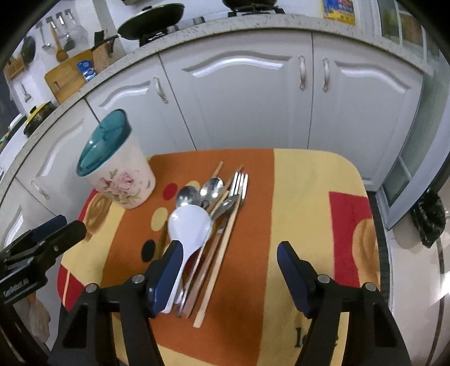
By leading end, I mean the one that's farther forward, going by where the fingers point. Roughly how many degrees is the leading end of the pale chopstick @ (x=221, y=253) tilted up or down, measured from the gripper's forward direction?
up by 46°
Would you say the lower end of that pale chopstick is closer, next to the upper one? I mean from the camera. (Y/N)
Y
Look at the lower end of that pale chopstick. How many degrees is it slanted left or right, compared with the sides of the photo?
left by 18°
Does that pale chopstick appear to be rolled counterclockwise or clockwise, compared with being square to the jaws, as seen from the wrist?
clockwise
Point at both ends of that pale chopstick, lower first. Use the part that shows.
(x=196, y=327) and (x=245, y=176)
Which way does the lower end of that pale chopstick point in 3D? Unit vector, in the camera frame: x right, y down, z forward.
x=-0.30, y=0.79, z=-0.54
